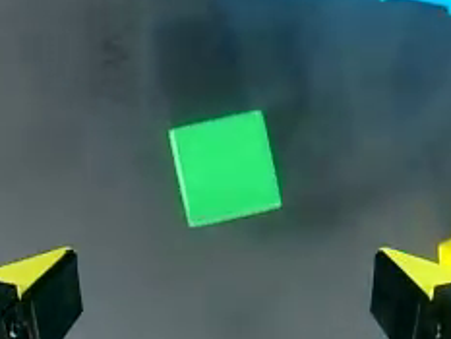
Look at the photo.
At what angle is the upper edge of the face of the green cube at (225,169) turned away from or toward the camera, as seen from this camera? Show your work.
Normal (right, down, forward): x=-0.02, y=0.09, z=-1.00
Result: 5° toward the camera

